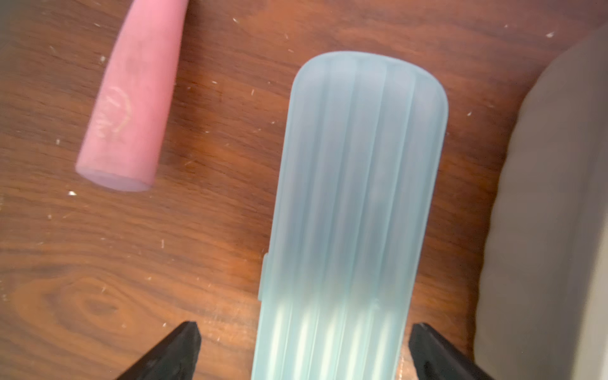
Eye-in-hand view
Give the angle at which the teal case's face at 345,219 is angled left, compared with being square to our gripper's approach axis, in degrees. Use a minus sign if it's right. 0
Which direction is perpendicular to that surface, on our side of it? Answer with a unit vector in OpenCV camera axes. (0.00, 0.01, -1.00)
